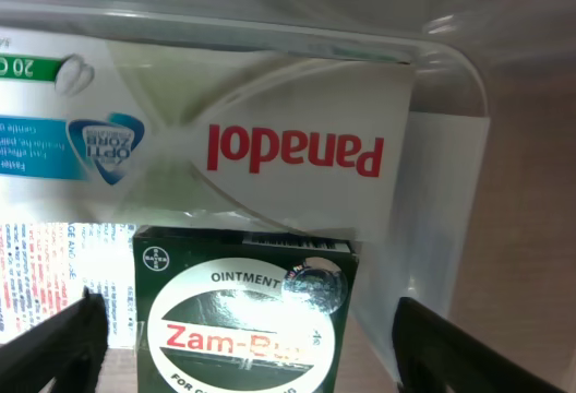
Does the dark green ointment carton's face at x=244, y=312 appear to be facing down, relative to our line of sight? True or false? True
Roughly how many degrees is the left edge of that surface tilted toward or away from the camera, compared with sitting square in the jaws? 3 degrees toward
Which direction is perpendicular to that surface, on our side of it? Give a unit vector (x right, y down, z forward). [0.14, 0.26, -0.96]
